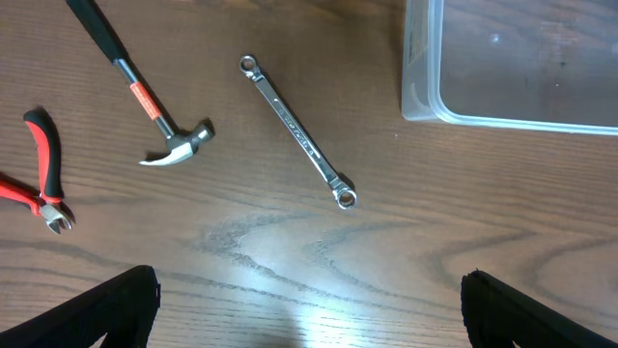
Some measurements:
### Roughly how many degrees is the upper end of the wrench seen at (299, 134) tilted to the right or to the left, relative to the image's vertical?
Left by 36°.

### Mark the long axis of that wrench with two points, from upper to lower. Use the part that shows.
(242, 57) and (353, 207)

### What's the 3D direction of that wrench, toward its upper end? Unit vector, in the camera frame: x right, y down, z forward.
(-0.60, -0.80, -0.08)

